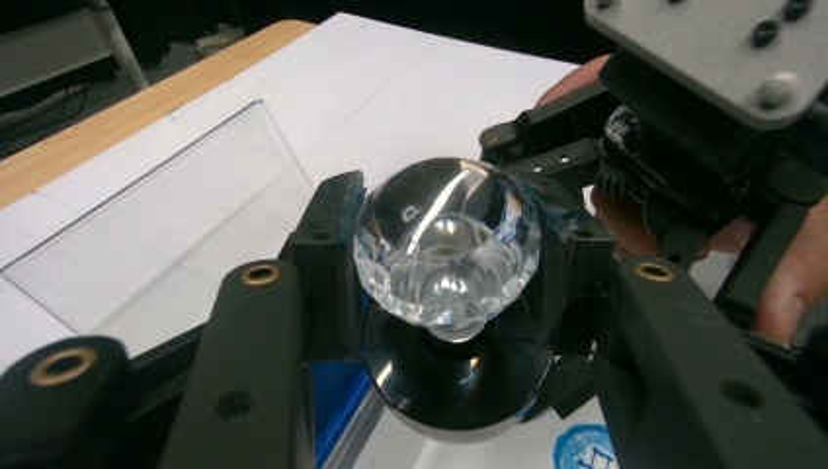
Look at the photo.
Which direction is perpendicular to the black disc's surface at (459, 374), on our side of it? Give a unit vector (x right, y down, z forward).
[-0.06, -0.45, -0.89]
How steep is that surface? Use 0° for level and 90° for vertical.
17°
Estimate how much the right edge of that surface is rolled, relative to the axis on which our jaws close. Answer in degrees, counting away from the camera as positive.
-3
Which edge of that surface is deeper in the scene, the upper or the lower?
the upper edge
